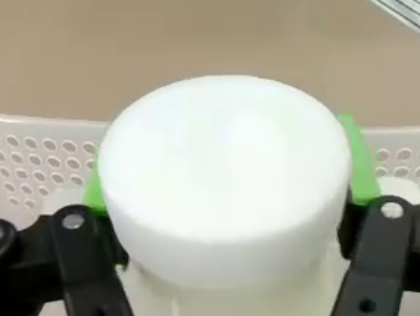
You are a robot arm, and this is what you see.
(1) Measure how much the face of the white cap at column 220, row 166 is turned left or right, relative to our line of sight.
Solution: left by 9°
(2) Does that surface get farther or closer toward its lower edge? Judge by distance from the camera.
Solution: closer
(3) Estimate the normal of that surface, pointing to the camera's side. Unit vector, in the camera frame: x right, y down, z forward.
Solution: x=-0.11, y=-0.72, z=-0.68
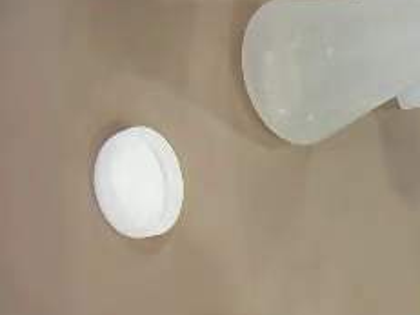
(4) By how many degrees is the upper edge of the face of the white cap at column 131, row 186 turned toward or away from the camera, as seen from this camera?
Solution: away from the camera by 5°
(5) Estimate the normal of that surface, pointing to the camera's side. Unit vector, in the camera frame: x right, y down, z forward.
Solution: x=0.70, y=-0.09, z=-0.71
